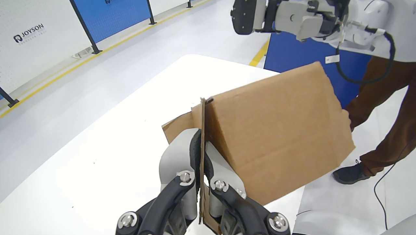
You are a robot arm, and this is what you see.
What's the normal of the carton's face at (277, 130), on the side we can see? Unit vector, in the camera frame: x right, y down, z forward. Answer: (0.25, -0.03, -0.97)
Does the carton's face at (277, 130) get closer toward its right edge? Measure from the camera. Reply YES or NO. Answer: NO
